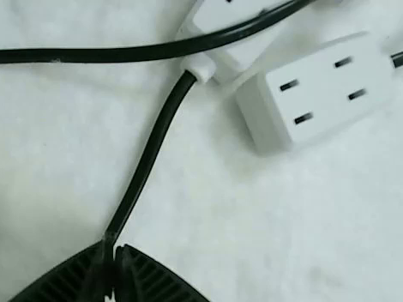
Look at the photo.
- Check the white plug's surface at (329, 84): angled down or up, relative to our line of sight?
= Up
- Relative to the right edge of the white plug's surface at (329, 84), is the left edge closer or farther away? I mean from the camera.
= Closer
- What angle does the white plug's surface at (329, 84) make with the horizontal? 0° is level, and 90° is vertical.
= 2 degrees
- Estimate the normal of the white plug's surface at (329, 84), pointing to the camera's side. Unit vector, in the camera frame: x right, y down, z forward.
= [0.30, -0.20, -0.93]
